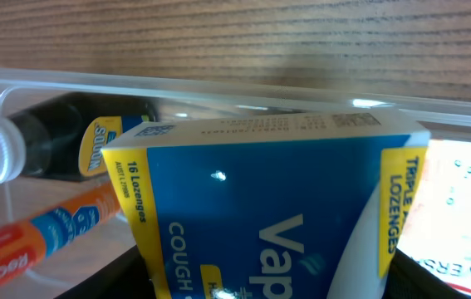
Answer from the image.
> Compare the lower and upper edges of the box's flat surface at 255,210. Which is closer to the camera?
the upper edge
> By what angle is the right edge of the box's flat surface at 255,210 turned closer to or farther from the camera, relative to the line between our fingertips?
4 deg closer to the camera
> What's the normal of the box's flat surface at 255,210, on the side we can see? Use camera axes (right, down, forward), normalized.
x=-0.17, y=0.31, z=-0.94
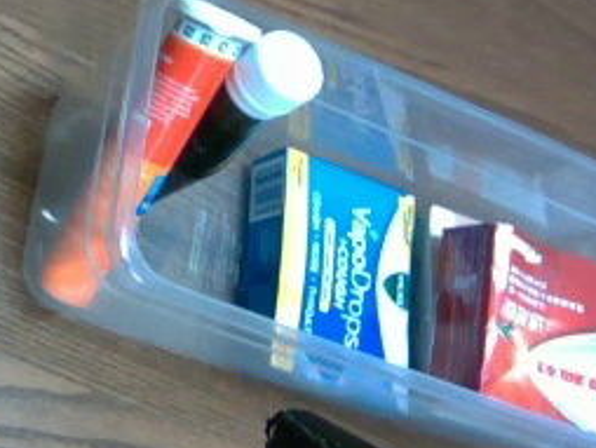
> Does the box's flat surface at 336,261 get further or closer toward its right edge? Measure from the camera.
further
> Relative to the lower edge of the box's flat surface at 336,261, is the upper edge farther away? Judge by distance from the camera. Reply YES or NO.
YES
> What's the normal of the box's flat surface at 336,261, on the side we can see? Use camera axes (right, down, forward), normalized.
x=0.67, y=-0.24, z=-0.70
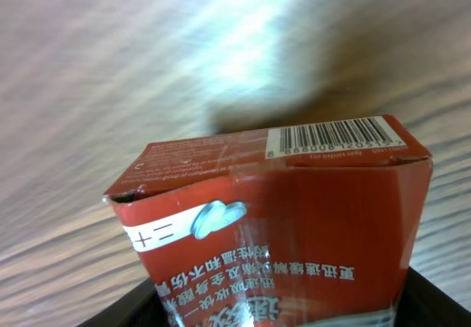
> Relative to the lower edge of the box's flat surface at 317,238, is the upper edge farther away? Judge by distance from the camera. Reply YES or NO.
NO
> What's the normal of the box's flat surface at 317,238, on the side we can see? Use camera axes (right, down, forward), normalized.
x=-0.30, y=0.39, z=-0.87
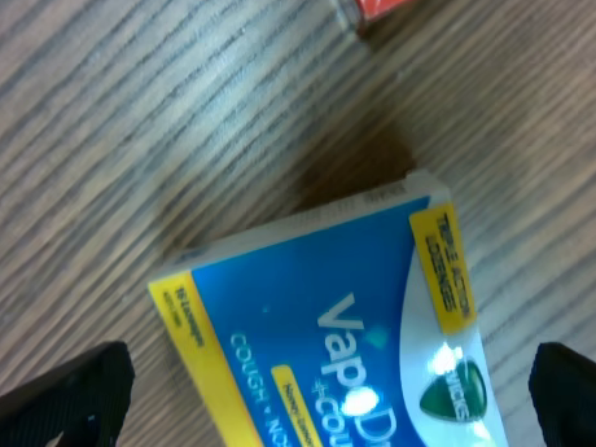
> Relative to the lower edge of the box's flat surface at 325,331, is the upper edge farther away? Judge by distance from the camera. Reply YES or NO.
NO
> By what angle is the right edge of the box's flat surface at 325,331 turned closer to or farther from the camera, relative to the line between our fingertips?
1 deg farther from the camera
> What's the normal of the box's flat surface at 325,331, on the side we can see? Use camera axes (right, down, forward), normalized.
x=-0.06, y=0.26, z=-0.97
